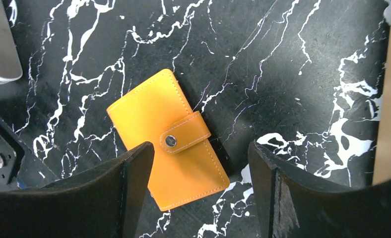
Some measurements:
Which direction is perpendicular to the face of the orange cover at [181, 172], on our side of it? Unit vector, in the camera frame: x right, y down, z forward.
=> x=-0.31, y=0.16, z=-0.94
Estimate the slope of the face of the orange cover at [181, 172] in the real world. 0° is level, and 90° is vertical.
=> 6°
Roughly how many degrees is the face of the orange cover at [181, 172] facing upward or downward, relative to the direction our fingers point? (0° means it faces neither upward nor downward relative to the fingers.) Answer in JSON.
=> {"direction": "up", "degrees": 40}
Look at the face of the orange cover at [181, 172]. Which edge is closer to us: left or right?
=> right
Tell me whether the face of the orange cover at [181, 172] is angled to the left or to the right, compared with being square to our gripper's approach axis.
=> left
